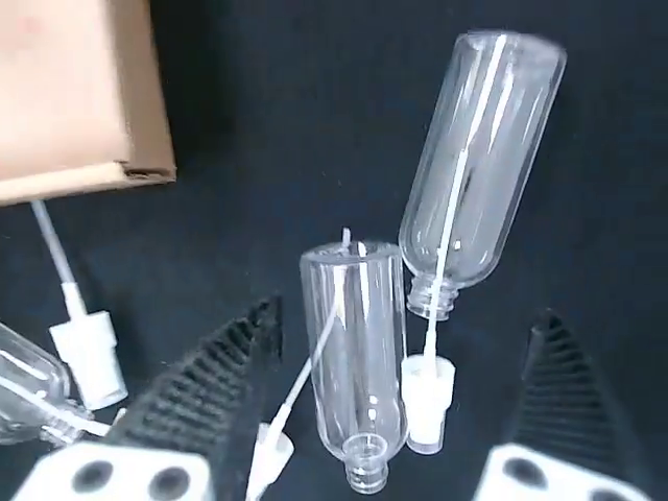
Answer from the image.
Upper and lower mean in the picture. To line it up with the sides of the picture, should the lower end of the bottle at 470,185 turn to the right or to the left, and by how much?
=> turn it right by 19 degrees
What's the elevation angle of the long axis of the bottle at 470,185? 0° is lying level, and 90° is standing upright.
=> 1 degree
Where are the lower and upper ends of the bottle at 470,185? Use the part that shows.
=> 425,318 and 522,34
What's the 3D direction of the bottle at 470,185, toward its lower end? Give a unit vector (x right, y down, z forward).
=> [-0.28, 0.94, 0.19]
